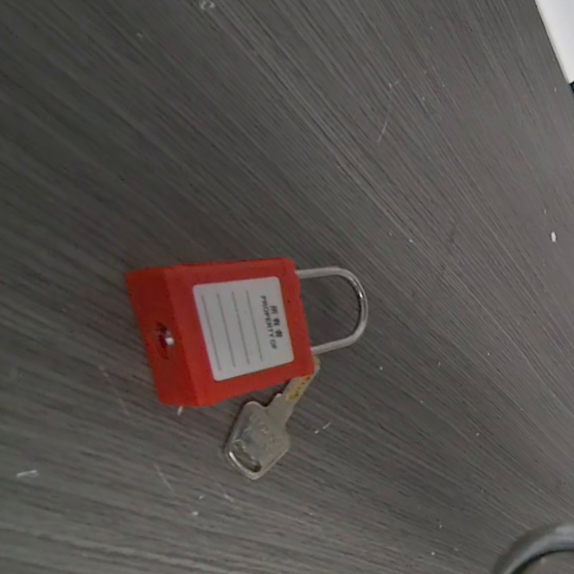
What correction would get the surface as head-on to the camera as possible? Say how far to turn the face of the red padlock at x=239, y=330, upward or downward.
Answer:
Turn it down by 3 deg
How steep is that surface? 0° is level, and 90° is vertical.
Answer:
1 deg
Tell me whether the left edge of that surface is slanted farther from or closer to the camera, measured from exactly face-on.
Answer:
Closer
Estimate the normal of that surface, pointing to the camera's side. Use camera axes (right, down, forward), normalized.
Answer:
[0.64, -0.07, -0.77]
